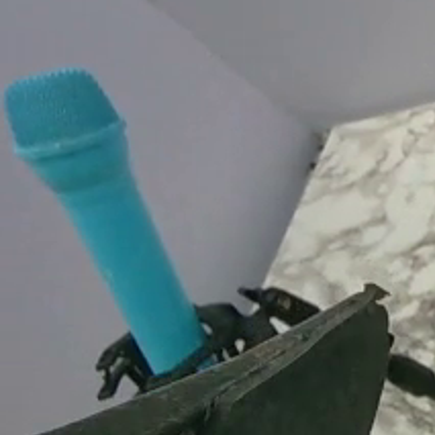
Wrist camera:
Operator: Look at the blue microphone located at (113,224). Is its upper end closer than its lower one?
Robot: yes
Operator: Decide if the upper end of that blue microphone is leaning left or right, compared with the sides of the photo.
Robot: left
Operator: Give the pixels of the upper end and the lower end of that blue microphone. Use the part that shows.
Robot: (40,74) and (181,364)
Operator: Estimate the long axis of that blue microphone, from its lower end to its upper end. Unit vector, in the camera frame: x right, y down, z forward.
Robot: x=-0.33, y=-0.88, z=-0.33
